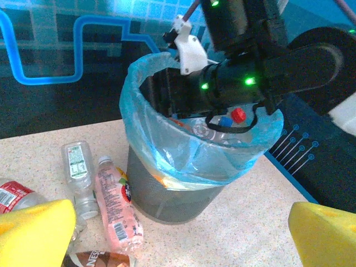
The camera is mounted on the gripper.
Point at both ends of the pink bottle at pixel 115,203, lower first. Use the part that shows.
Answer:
129,253 and 103,156
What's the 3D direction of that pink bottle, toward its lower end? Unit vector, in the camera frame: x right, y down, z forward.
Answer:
[0.40, 0.72, -0.57]
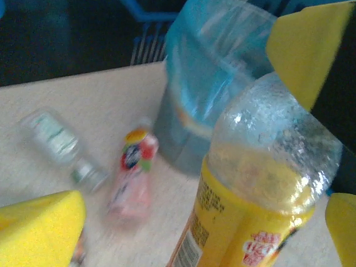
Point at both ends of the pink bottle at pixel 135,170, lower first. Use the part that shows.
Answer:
125,221 and 144,123
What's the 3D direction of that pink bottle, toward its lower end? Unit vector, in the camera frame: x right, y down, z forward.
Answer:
[-0.05, 0.80, -0.60]
